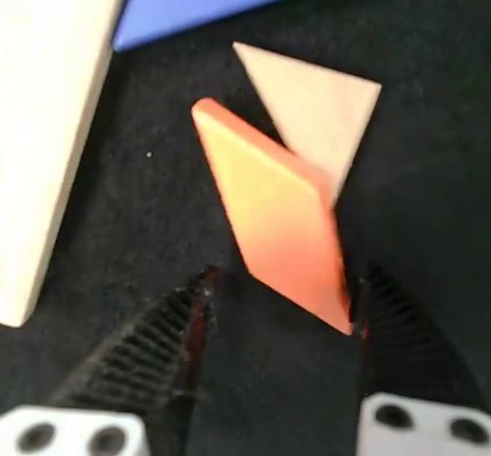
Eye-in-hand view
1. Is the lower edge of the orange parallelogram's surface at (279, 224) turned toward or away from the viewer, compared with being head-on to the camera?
away
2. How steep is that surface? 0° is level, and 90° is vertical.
26°
